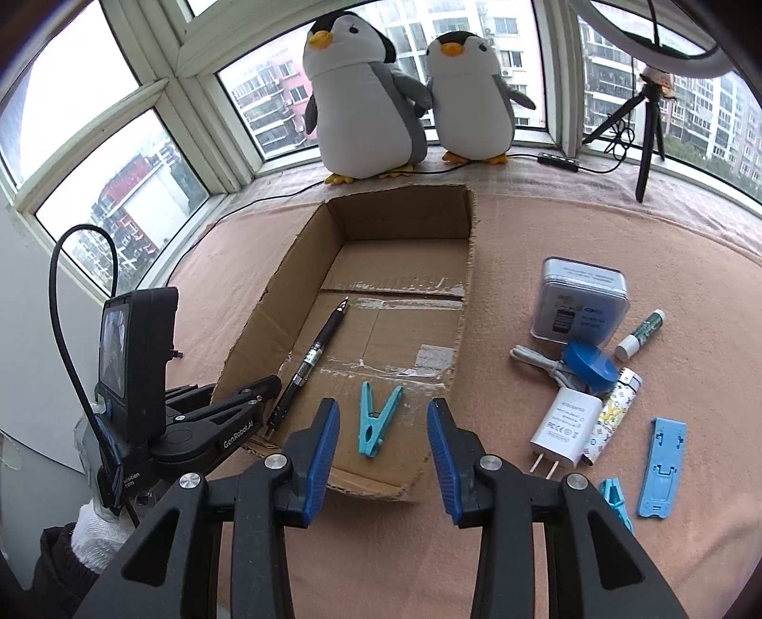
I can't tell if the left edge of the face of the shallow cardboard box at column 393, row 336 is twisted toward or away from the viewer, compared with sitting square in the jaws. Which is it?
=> away
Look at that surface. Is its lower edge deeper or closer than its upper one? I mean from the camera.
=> closer
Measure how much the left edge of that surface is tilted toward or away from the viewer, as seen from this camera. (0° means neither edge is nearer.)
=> away by 17 degrees
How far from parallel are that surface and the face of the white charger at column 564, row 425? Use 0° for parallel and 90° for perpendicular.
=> 21 degrees
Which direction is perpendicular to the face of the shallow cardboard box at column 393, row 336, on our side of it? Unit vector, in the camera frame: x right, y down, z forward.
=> (-0.29, -0.58, -0.76)
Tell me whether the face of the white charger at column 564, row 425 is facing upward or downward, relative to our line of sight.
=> up
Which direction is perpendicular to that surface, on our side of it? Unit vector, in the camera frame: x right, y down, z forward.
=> (-0.52, -0.69, -0.50)
